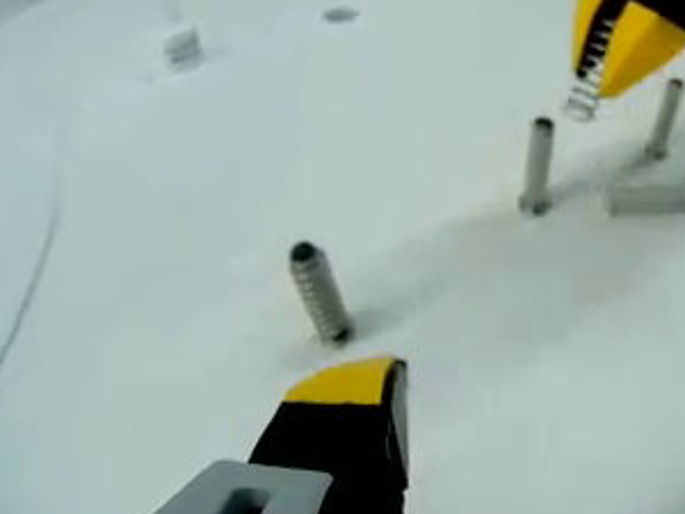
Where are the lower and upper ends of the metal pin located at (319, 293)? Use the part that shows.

(340, 342) and (299, 242)

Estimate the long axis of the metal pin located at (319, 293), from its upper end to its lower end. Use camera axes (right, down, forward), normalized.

(0.19, 0.65, 0.74)

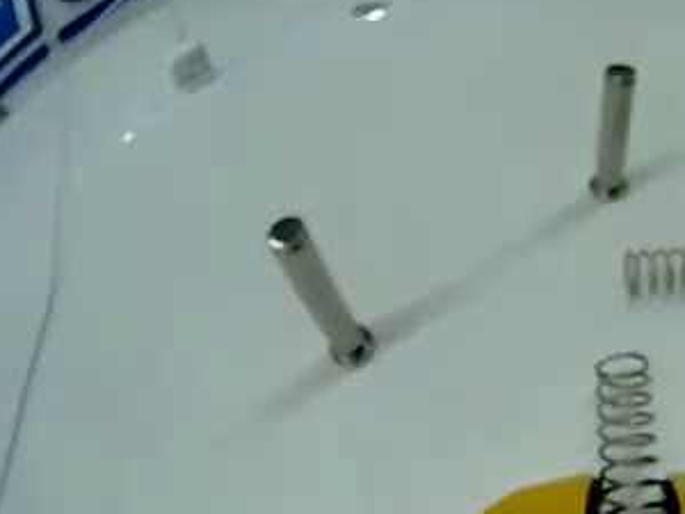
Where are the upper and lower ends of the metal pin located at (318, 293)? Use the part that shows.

(279, 220) and (362, 364)

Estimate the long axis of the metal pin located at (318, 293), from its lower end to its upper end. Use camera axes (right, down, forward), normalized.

(-0.32, -0.65, -0.69)

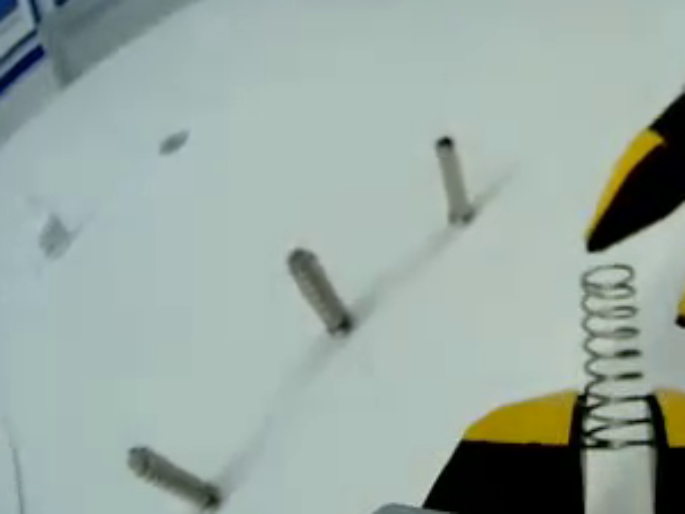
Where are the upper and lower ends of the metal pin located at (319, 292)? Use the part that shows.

(294, 249) and (346, 333)

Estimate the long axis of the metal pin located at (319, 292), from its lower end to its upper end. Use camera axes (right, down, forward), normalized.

(-0.33, -0.65, -0.69)

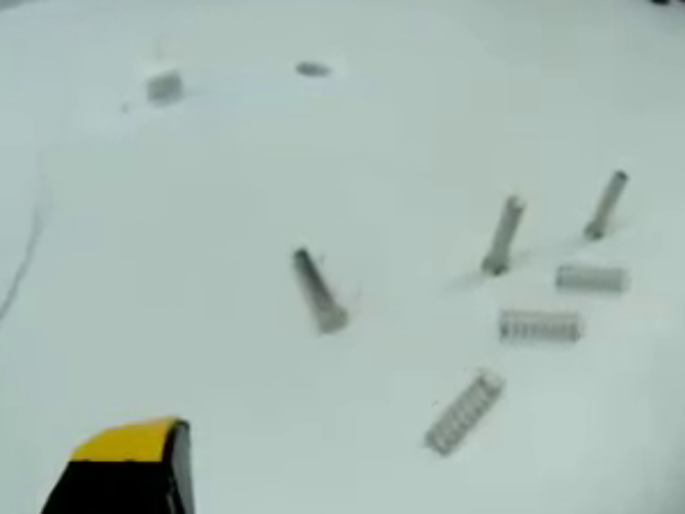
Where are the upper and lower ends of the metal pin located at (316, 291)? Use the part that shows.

(297, 251) and (337, 330)

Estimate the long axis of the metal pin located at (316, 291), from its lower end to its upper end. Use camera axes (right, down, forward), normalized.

(-0.41, -0.71, 0.58)

